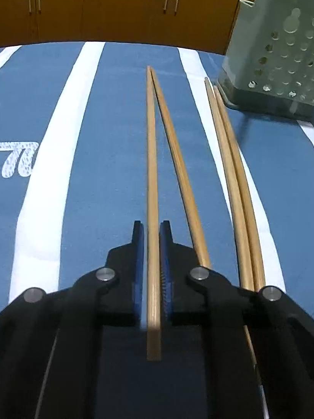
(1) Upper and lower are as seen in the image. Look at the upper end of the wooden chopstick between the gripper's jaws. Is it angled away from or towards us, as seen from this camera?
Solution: Away from us.
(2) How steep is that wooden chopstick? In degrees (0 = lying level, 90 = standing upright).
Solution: 1°.
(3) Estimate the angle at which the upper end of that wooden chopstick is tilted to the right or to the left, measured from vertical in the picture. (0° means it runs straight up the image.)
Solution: To the left by 1°.
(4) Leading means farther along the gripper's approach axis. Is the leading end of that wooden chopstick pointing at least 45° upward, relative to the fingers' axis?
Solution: No.
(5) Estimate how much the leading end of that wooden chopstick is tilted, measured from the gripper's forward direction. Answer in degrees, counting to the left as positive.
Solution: 1
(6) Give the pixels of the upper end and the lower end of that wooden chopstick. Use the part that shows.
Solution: (149, 66) and (155, 360)
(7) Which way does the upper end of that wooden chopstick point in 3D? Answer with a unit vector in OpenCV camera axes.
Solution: [-0.03, -0.86, 0.50]
